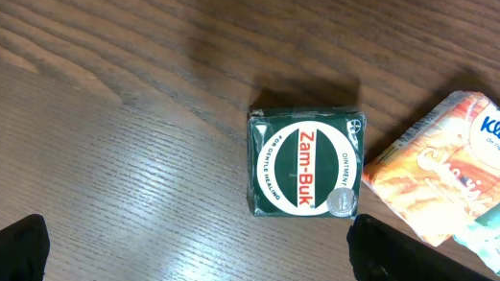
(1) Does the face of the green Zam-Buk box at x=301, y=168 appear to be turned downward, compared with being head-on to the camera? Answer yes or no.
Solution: Yes.
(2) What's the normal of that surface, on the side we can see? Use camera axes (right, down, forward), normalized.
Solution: (0.06, 0.22, -0.97)
